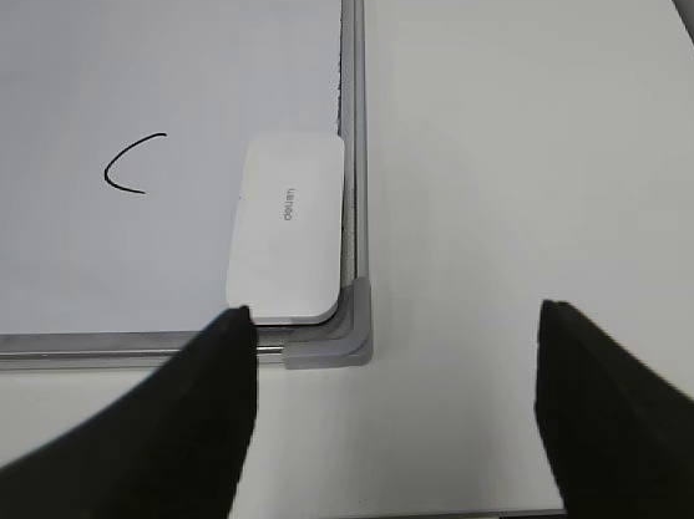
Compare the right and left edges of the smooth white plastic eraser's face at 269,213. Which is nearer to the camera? right
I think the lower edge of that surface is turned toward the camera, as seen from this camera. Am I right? yes
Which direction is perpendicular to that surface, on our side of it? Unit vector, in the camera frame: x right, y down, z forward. [-0.10, -0.57, -0.81]
